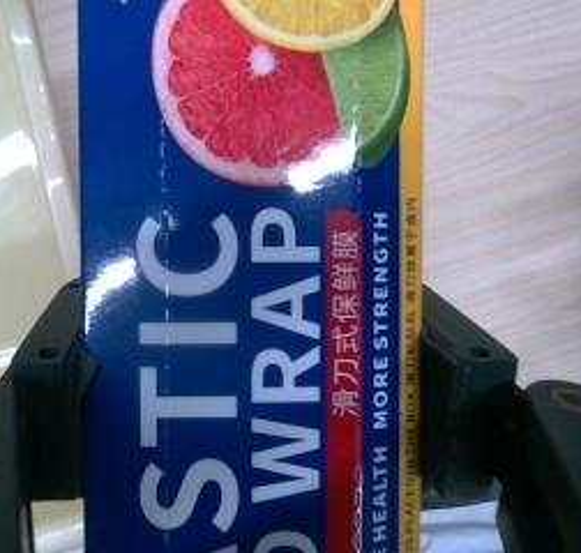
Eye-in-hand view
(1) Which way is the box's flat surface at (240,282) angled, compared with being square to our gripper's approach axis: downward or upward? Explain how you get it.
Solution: Normal (right, down, forward): [0.23, 0.02, -0.97]
Fingers: [-0.19, -0.30, 0.93]
Result: upward
